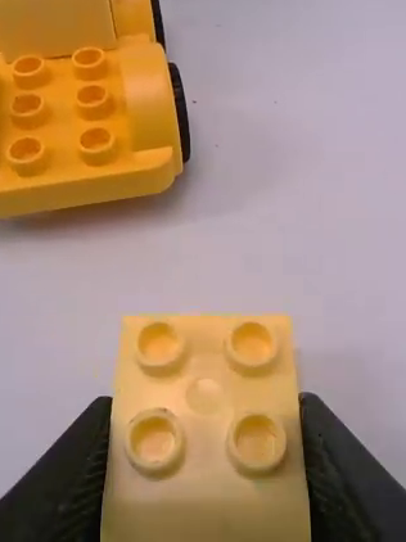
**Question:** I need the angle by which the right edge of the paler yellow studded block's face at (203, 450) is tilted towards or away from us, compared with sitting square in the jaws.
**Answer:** 1 deg away

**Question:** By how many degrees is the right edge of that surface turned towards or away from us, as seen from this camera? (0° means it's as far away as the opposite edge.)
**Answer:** 0 deg

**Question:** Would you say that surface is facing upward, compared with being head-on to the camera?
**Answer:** yes

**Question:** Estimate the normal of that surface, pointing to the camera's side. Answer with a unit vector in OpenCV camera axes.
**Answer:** (0.01, -0.50, -0.87)

